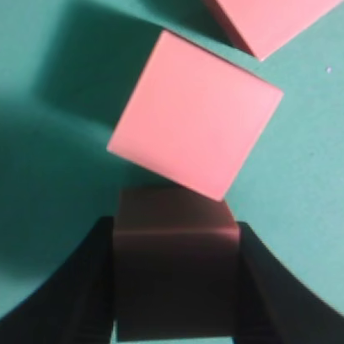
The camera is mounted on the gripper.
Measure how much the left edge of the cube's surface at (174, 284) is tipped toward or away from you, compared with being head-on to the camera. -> 3° toward me.
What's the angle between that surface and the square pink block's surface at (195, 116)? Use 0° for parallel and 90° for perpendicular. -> 4°.
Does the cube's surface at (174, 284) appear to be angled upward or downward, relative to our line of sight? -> Downward.
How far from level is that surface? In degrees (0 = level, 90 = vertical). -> 3°.
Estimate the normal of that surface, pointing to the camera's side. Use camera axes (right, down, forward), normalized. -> x=0.04, y=0.31, z=-0.95
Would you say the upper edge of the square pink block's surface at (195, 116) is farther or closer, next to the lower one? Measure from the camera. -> Closer.
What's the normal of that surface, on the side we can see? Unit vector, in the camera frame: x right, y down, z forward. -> x=0.02, y=0.37, z=-0.93
